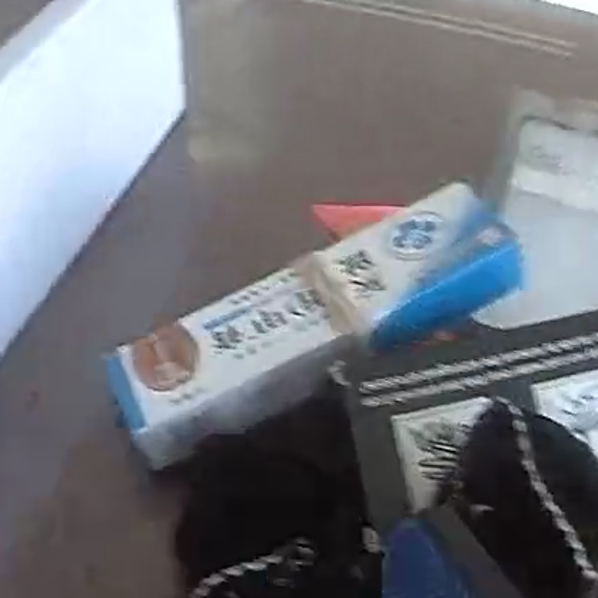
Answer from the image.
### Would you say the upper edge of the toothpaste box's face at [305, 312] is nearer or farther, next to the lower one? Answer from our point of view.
Farther

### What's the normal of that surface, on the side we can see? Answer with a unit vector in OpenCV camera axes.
(-0.21, -0.64, -0.74)

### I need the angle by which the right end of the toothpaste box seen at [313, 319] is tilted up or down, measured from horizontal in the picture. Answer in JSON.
{"direction": "up", "degrees": 28}

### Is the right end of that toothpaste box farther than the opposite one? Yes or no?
Yes

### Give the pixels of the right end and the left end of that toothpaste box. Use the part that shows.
[500, 215] and [121, 418]

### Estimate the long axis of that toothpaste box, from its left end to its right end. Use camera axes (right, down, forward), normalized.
(0.88, -0.46, 0.13)

